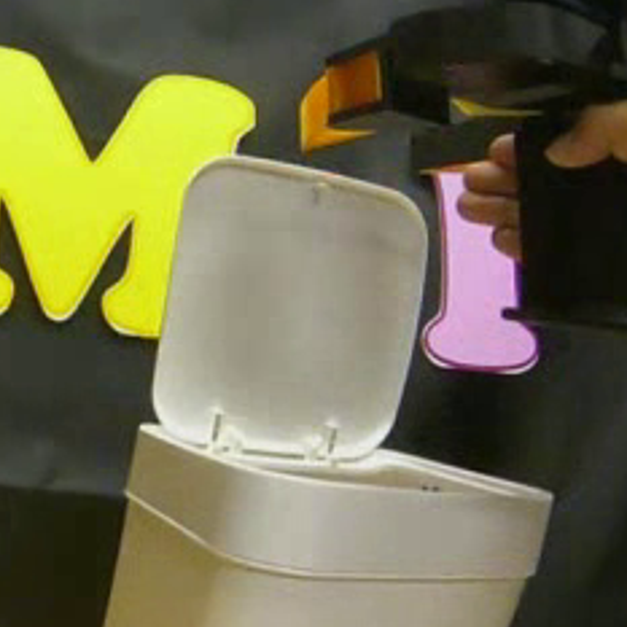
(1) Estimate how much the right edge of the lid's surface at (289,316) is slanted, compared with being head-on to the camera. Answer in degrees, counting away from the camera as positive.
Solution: 29
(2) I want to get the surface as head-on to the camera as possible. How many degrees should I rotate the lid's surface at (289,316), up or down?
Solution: turn it up by 4 deg
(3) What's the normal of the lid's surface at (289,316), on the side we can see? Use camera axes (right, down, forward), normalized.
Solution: [0.51, 0.06, -0.86]
